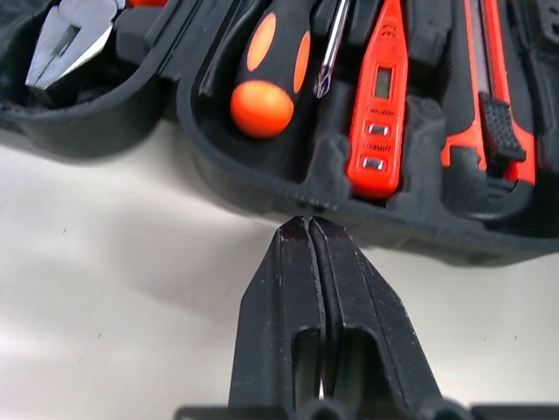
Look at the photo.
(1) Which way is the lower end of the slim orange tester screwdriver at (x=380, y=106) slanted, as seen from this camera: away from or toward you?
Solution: toward me
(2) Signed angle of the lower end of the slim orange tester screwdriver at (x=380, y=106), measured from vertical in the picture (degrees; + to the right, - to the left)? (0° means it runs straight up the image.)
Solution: -5
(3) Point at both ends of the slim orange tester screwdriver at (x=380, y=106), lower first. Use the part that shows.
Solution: (x=372, y=198) and (x=390, y=0)
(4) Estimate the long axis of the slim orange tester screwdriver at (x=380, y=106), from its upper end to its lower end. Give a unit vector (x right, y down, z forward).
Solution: (-0.19, 0.89, -0.41)
